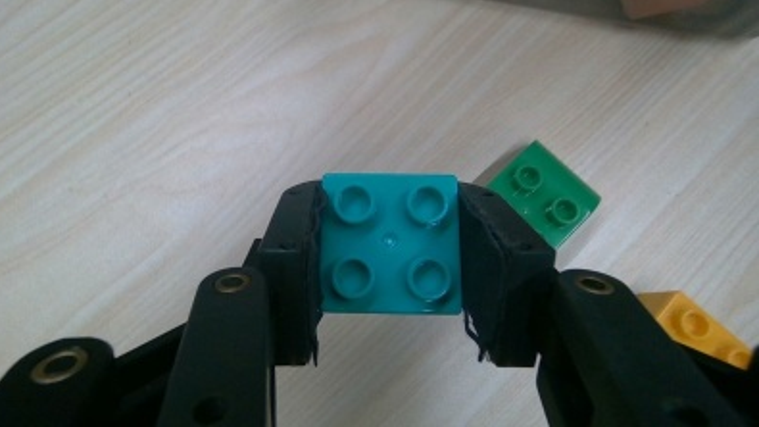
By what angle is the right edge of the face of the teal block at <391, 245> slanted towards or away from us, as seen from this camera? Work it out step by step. Normal (right, down, forward): [0.04, -0.16, -0.99]
Result: away from us by 4 deg
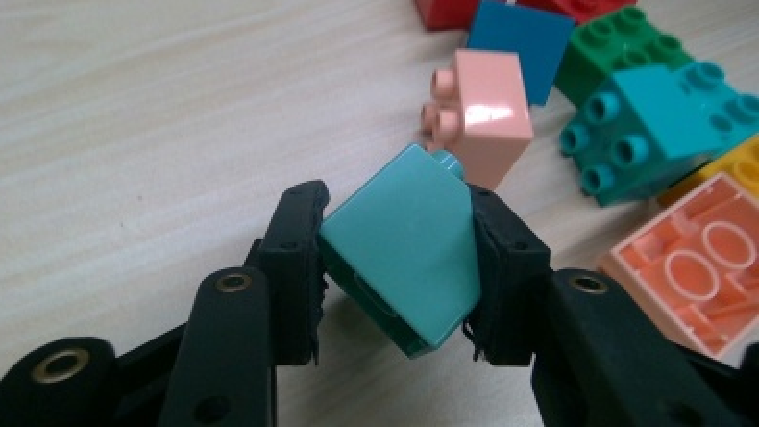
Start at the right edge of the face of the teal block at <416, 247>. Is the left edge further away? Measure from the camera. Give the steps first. Normal (right, down, forward): [0.11, -0.39, -0.91]
Result: nope
